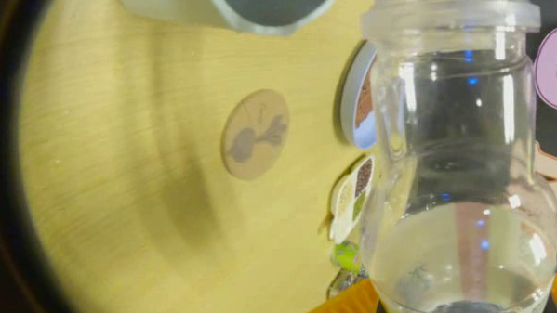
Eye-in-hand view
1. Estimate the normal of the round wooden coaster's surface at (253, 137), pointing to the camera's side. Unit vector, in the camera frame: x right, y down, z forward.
[0.79, 0.33, -0.52]
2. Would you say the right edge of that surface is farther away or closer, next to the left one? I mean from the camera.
farther away
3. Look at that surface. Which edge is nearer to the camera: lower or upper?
the upper edge
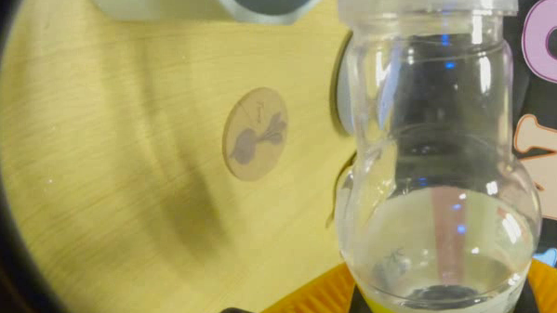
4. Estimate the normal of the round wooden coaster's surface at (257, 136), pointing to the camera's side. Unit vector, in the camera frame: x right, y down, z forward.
[0.83, 0.25, -0.51]
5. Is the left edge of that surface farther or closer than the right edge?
closer
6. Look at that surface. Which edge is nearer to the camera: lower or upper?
the upper edge
